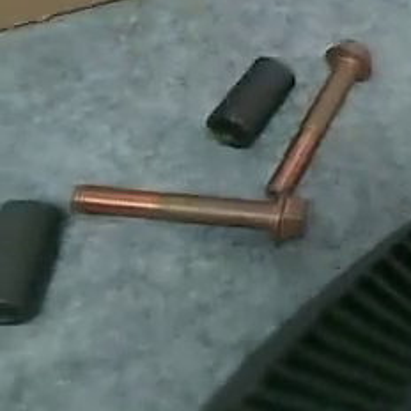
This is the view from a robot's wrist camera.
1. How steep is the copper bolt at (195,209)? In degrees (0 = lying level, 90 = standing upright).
6 degrees
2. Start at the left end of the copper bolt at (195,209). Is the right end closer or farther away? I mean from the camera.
Closer
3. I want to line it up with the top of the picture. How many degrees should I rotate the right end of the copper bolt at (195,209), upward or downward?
Turn it 5 degrees up
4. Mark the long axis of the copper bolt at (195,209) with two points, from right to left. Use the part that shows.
(305,219) and (73,198)
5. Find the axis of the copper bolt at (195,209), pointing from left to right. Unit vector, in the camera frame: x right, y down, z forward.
[0.97, 0.13, -0.20]
